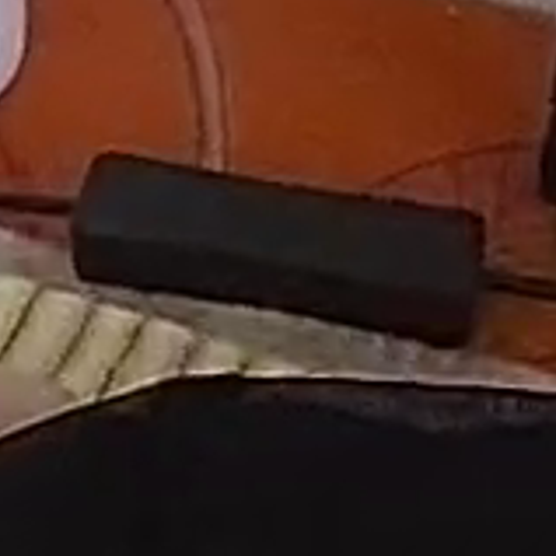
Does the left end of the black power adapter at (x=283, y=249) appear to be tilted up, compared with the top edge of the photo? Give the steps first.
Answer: Ends: left (x=70, y=214); right (x=494, y=285)
Result: yes
